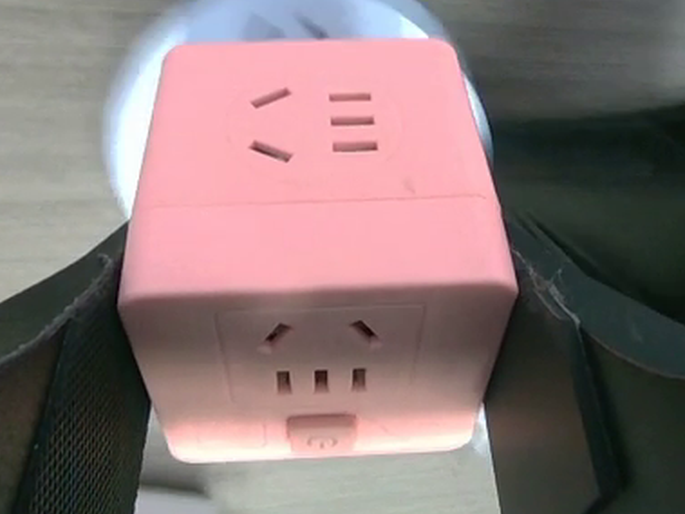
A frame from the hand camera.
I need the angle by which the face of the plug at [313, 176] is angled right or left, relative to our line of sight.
Left by 2°
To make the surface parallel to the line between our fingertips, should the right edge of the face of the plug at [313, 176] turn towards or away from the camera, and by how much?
0°
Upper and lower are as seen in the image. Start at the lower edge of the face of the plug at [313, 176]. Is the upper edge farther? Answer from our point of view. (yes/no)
Yes
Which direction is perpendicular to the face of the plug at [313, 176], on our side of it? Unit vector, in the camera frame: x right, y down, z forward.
[0.01, -0.59, -0.81]
